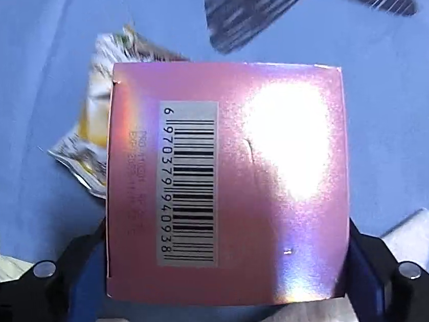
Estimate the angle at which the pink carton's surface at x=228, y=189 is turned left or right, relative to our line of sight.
Right by 2°.
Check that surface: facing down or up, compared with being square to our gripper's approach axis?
Up.
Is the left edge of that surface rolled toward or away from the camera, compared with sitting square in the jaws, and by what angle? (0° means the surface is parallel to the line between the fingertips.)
Toward by 1°.
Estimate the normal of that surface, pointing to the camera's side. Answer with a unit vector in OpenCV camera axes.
x=0.00, y=-0.09, z=-1.00
